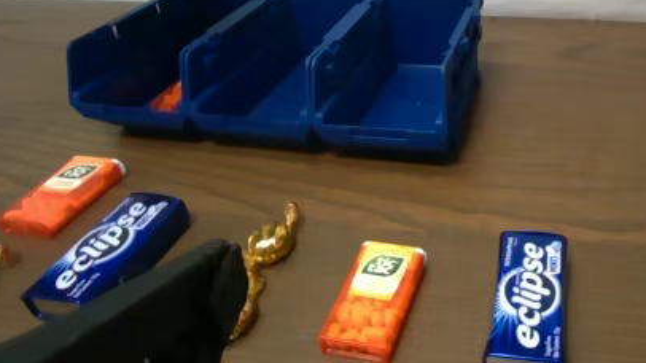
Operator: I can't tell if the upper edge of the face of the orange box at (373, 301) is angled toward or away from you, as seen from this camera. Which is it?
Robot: away from me
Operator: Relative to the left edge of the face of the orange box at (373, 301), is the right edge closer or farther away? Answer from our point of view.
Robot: closer
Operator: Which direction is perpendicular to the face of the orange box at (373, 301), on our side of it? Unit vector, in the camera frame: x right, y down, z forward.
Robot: x=-0.21, y=-0.75, z=-0.63
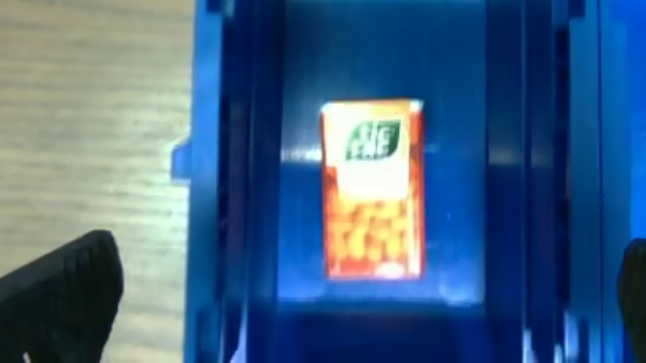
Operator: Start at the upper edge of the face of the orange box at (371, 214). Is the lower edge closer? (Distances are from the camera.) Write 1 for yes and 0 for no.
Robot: 0
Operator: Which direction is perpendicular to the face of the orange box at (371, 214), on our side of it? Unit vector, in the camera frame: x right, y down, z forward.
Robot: x=-0.15, y=0.18, z=-0.97
